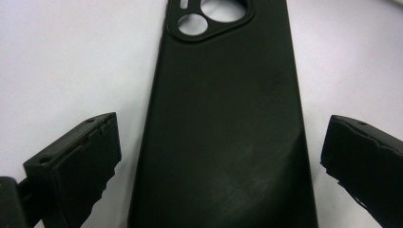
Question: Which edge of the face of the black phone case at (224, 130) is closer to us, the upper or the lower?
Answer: The lower edge.

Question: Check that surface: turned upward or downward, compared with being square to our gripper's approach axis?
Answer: Upward.

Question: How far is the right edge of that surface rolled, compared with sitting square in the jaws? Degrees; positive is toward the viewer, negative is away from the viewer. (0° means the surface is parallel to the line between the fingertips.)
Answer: -2

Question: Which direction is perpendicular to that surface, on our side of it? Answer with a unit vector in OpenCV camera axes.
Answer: [0.04, -0.38, -0.92]

